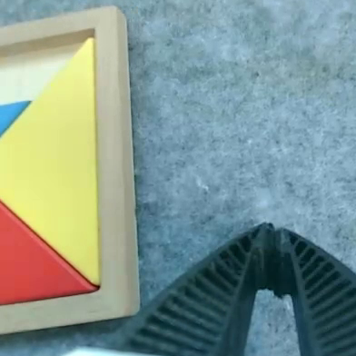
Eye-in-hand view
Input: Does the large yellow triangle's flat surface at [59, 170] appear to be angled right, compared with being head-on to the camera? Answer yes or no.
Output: no
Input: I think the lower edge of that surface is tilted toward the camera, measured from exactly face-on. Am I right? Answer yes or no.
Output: yes
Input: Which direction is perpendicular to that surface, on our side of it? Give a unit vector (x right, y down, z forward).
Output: [-0.34, -0.19, -0.92]
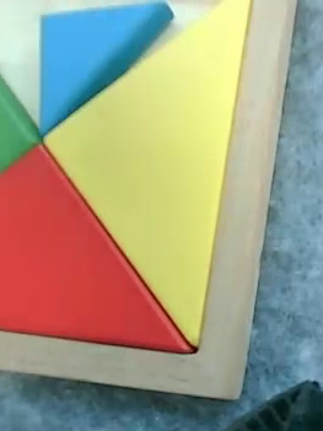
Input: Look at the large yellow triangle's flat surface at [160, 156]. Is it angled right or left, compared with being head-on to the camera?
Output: left
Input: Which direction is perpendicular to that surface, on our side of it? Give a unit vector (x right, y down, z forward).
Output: [-0.38, -0.26, -0.89]
